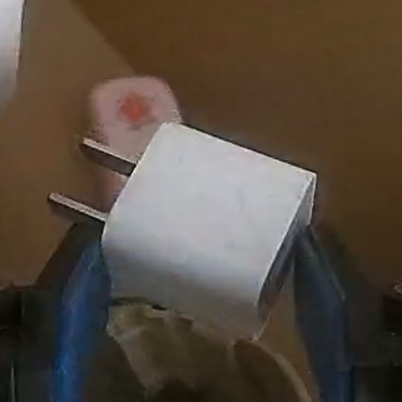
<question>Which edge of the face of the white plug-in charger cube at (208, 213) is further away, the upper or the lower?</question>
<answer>upper</answer>
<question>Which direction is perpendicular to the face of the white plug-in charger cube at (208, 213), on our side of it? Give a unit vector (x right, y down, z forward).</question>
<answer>(-0.05, -0.43, -0.90)</answer>
